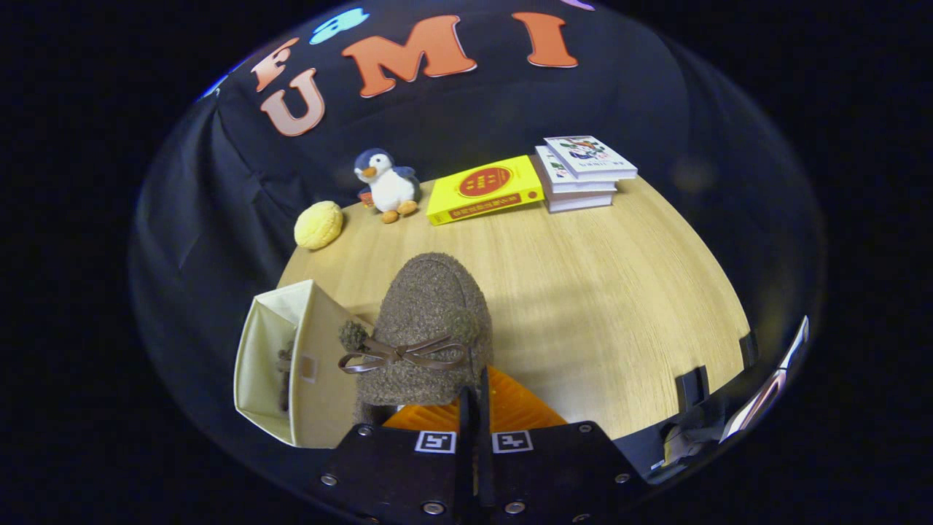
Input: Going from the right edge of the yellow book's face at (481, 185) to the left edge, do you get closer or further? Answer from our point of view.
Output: Further
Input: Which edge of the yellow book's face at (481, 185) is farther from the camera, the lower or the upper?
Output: Upper
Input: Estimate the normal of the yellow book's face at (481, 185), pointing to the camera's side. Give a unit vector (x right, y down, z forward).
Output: (-0.37, -0.57, -0.74)
